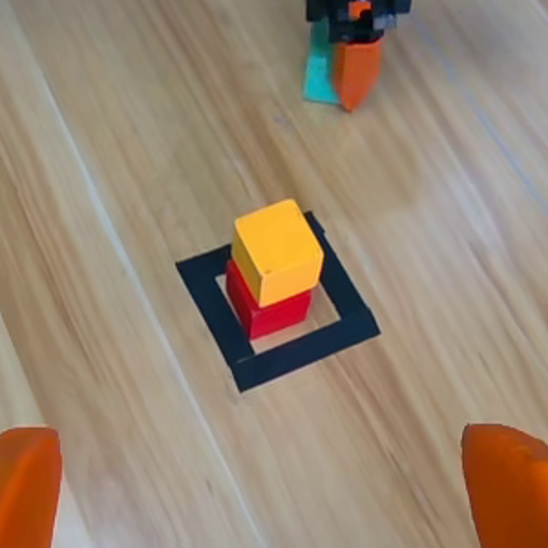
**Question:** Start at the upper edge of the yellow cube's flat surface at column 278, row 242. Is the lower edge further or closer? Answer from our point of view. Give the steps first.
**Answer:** Normal (right, down, forward): (0.05, -0.49, -0.87)
Result: closer

